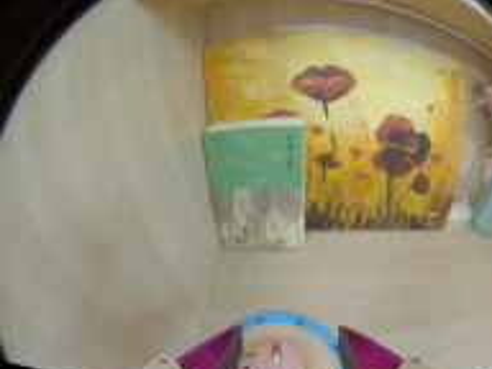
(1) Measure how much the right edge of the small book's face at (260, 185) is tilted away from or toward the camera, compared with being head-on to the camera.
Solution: 12 degrees toward.
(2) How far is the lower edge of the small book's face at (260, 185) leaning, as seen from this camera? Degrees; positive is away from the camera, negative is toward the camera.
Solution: 20
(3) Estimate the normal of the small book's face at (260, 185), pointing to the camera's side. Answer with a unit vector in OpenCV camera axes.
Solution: x=-0.25, y=0.33, z=-0.91
